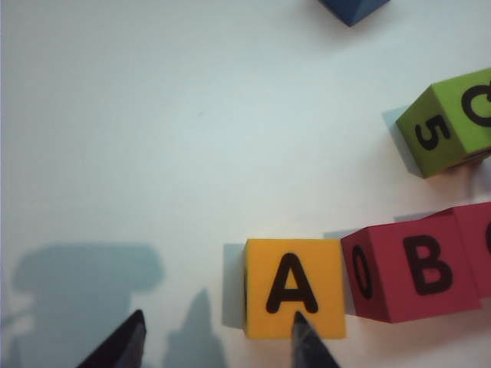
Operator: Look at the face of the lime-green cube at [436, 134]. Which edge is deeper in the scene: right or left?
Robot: Left.
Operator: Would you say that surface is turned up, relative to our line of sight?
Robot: No.
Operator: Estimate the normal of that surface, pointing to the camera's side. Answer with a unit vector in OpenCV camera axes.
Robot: x=-0.95, y=0.29, z=-0.13
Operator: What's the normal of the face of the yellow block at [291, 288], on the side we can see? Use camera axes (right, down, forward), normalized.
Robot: x=0.03, y=-0.29, z=-0.96
